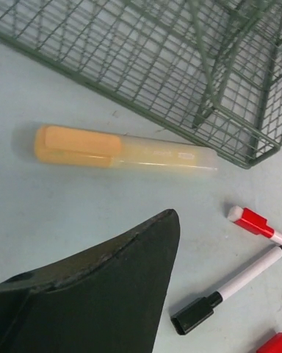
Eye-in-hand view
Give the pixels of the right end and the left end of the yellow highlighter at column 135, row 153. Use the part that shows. column 217, row 161 and column 34, row 144
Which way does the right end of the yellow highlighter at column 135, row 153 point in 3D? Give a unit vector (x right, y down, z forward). (0.95, 0.05, 0.30)
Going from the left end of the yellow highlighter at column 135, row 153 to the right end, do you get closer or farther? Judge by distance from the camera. farther
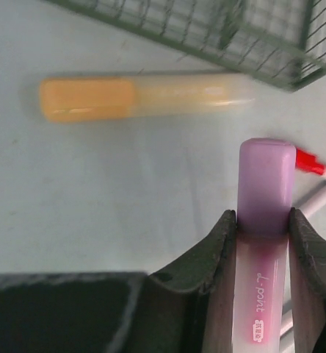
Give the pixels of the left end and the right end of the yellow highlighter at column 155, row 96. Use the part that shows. column 39, row 100 and column 251, row 92
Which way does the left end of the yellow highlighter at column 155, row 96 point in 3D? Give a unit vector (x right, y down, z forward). (-0.98, 0.15, -0.13)
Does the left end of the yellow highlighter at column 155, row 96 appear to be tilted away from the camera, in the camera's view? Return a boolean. false
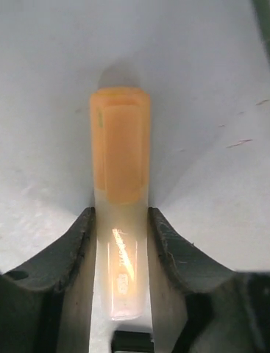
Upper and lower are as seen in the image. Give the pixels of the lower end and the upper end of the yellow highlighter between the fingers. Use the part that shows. column 125, row 319 and column 119, row 87
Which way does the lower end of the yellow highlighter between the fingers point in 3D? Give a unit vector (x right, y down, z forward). (0.01, 0.91, 0.42)
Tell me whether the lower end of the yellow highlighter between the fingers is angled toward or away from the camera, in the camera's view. away
